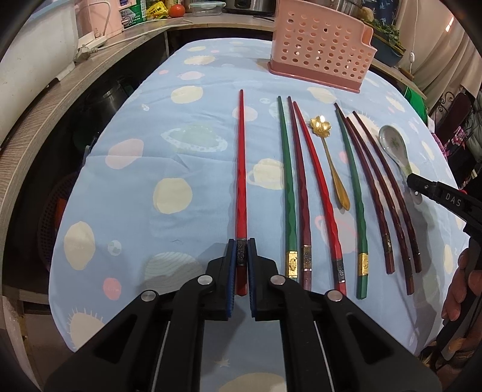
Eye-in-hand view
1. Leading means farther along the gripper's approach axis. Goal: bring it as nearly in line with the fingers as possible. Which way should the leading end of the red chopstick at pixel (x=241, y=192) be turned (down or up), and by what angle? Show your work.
Ends: upper (x=241, y=89); lower (x=241, y=295)
Axis, lower to upper (right, down, forward): (0.00, -0.87, 0.49)
Fingers: (-0.01, -0.27, 0.96)
Result: Turn it 45° down
